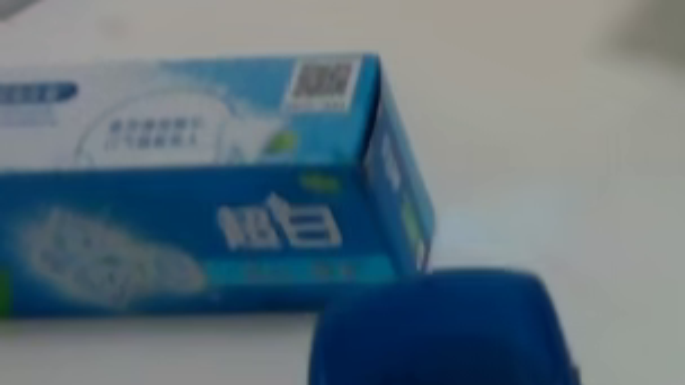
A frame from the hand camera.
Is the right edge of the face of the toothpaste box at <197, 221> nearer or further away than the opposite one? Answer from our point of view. nearer
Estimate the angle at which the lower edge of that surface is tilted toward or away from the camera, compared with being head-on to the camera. 46 deg away from the camera
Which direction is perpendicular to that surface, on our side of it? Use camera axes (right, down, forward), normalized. x=-0.16, y=0.68, z=-0.72
